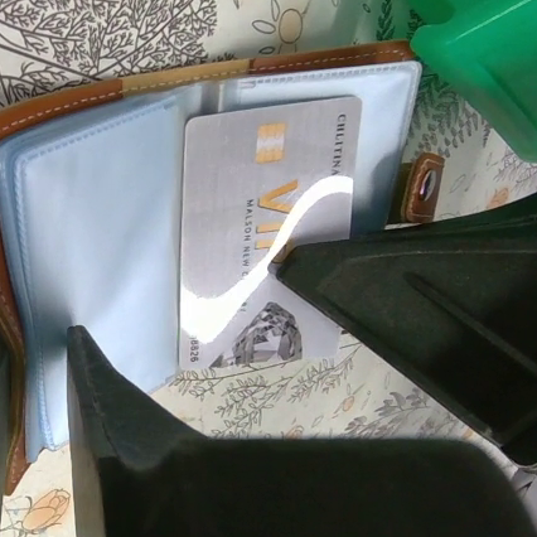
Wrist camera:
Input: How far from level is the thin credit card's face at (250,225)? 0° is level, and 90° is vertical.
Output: 18°
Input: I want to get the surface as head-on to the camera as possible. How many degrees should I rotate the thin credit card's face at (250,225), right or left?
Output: turn it left by 33°
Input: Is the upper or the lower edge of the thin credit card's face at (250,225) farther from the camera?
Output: lower
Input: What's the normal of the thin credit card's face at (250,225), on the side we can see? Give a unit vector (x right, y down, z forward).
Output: [0.53, 0.42, -0.74]
